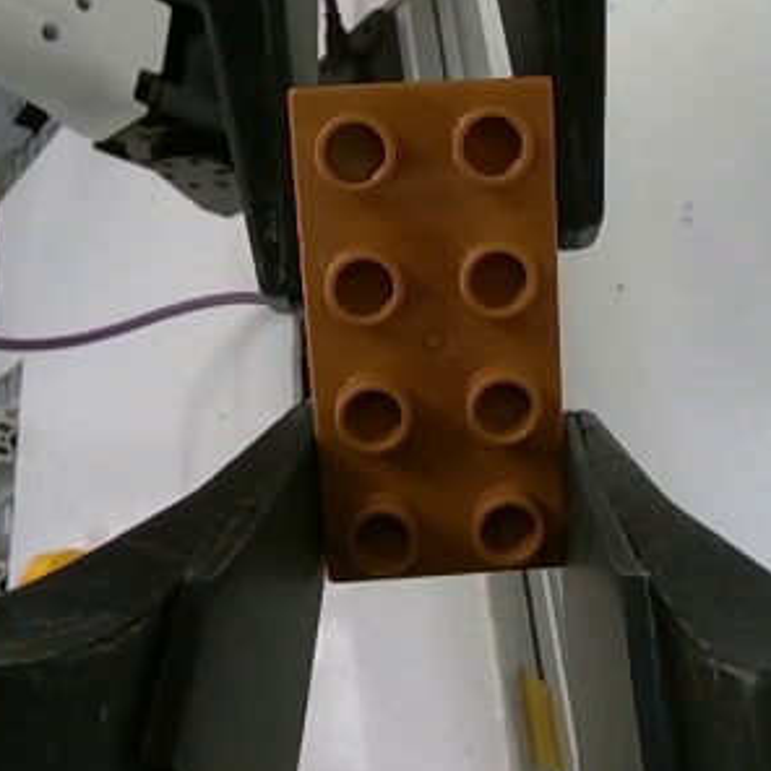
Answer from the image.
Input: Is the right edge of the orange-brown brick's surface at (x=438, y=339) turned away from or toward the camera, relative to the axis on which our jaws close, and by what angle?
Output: 3° away from the camera
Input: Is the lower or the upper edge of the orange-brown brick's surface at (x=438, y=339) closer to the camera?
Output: the upper edge
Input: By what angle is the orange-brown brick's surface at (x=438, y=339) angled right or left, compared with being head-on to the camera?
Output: 0°
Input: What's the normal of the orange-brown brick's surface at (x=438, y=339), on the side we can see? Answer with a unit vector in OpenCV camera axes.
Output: [-0.05, 0.25, -0.97]
